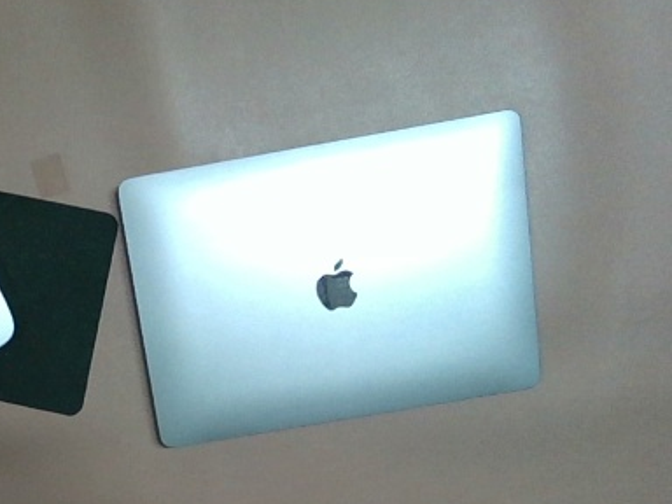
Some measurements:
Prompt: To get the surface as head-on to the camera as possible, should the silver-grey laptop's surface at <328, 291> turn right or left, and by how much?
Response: turn it left by 16°

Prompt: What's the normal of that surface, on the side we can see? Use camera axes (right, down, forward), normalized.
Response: [0.28, -0.05, -0.96]

